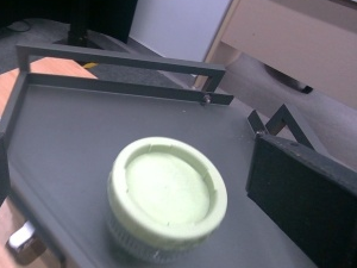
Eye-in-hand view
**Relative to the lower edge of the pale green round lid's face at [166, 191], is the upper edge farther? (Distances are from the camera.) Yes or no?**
yes

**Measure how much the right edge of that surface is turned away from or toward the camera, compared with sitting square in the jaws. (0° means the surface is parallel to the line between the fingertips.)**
away by 7°

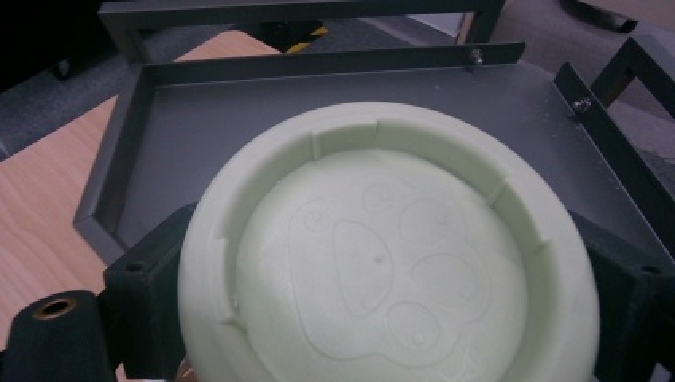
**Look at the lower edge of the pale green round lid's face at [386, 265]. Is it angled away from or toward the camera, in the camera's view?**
toward

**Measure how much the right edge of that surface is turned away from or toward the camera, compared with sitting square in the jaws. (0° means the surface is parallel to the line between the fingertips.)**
away by 1°

